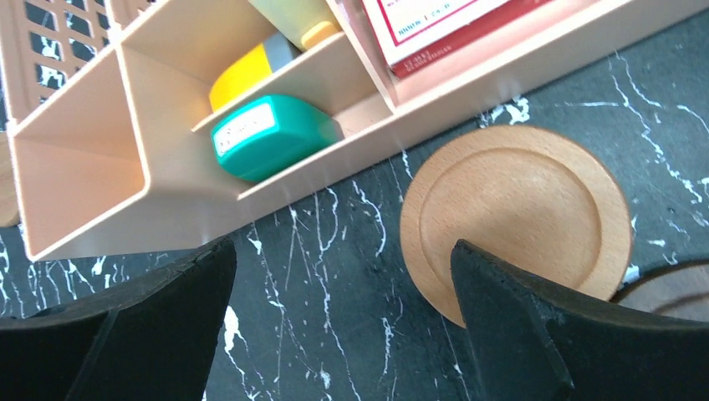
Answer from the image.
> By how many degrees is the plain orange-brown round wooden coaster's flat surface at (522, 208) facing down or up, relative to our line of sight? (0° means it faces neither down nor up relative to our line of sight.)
up by 2°
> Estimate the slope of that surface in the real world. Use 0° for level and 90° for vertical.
0°
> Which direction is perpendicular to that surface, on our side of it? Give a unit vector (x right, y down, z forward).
(-0.41, -0.06, -0.91)
